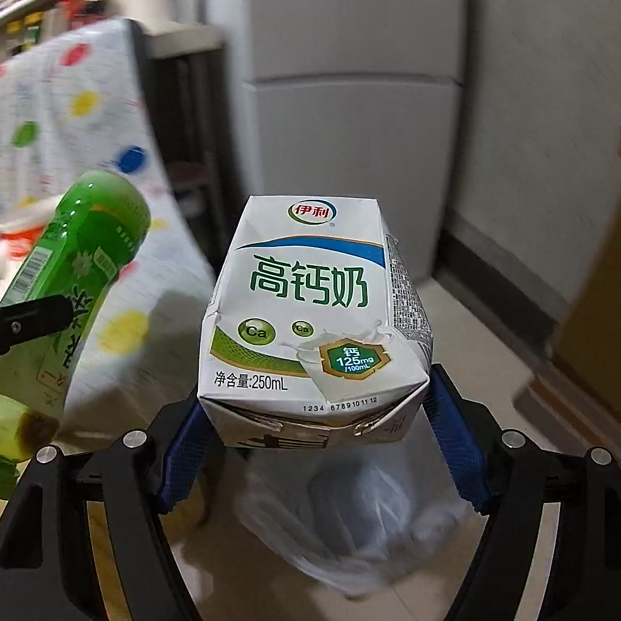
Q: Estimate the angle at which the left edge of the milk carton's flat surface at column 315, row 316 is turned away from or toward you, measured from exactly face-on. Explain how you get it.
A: Normal (right, down, forward): x=0.03, y=-0.60, z=-0.80
Result: Toward by 3°.
